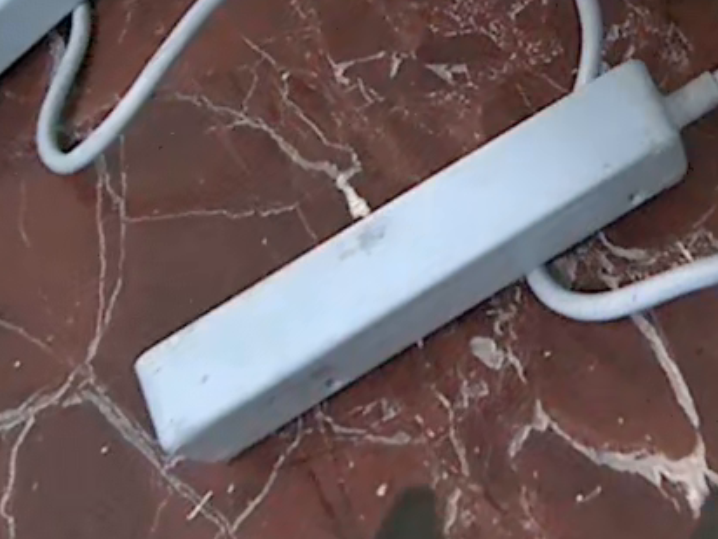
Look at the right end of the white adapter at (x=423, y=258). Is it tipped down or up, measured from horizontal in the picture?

Up

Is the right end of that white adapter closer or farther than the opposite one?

Closer

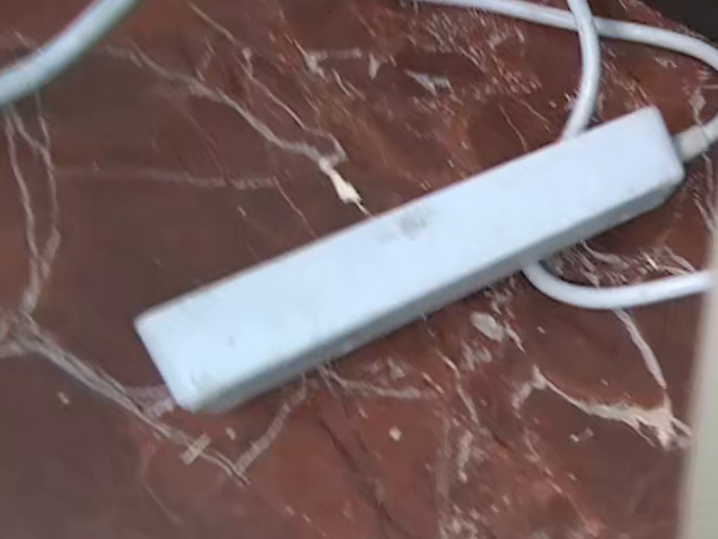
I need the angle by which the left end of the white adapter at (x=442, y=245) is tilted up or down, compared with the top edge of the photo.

25 degrees down

